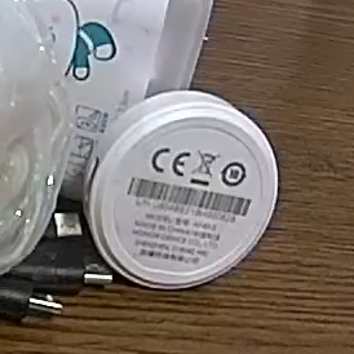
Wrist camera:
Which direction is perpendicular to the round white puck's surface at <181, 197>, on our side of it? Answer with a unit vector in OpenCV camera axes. x=0.29, y=0.48, z=-0.83
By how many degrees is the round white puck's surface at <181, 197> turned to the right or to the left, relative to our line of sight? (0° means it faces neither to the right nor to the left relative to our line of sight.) to the right by 19 deg
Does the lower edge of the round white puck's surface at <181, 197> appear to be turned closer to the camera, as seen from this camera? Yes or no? no
